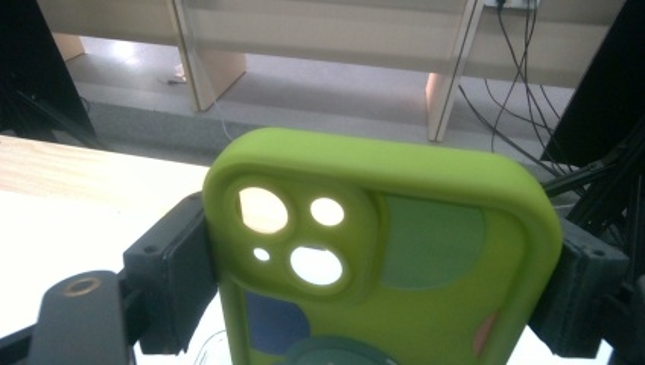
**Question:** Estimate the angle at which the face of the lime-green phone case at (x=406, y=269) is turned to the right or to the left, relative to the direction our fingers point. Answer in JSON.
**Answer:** {"direction": "left", "degrees": 11}

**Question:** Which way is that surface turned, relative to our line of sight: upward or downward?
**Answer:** Down.

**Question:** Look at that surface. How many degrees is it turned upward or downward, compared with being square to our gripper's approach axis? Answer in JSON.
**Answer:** {"direction": "down", "degrees": 5}

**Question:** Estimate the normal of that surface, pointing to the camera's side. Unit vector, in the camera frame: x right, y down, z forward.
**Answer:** [-0.19, 0.39, -0.90]

